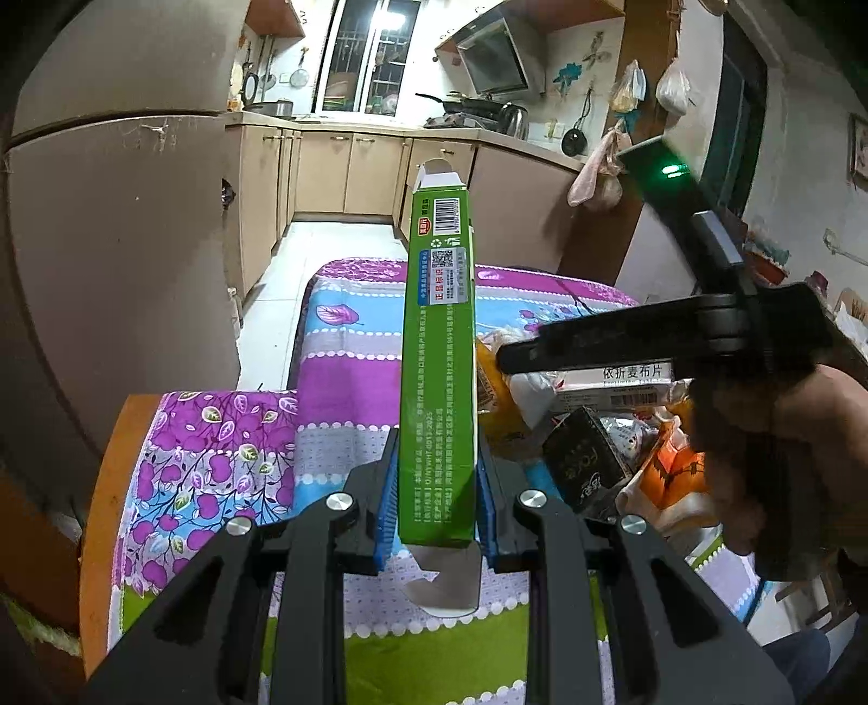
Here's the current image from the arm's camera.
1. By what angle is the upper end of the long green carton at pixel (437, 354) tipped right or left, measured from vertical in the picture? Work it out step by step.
Ends: upper (439, 158); lower (435, 550)
Result: Right by 1 deg
